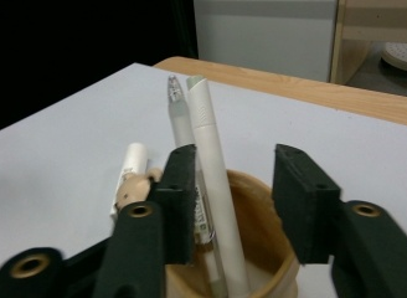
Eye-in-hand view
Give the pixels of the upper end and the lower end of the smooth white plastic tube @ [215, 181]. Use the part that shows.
[192, 76] and [241, 297]

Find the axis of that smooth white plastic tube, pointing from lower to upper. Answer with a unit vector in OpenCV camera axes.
(-0.22, -0.97, 0.08)

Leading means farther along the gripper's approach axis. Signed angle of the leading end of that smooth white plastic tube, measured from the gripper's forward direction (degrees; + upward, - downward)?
68

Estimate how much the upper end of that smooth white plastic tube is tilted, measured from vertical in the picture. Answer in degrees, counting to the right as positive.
-13

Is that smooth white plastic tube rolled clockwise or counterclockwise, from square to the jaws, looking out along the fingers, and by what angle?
counterclockwise by 14°

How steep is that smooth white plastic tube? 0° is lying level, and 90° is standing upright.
47°

